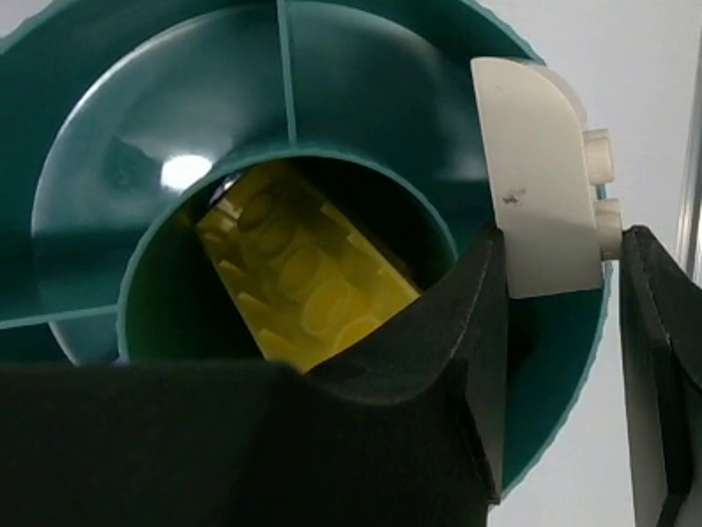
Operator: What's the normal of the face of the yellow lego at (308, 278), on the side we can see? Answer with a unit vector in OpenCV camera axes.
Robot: x=-0.55, y=-0.46, z=-0.70
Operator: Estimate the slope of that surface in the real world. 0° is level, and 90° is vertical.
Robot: 57°.
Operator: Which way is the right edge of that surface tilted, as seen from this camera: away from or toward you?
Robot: Toward.
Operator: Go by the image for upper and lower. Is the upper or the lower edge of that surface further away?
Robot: Upper.
